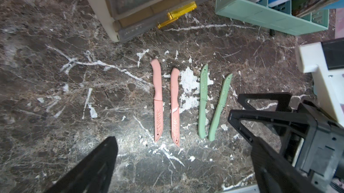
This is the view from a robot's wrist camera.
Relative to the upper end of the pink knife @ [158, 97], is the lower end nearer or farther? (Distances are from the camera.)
farther

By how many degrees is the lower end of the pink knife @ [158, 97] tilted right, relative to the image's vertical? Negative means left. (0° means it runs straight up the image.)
2

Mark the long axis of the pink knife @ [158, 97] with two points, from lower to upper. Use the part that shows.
[159, 140] and [156, 58]

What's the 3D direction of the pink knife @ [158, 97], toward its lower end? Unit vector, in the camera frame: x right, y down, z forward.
[0.05, 0.97, 0.24]

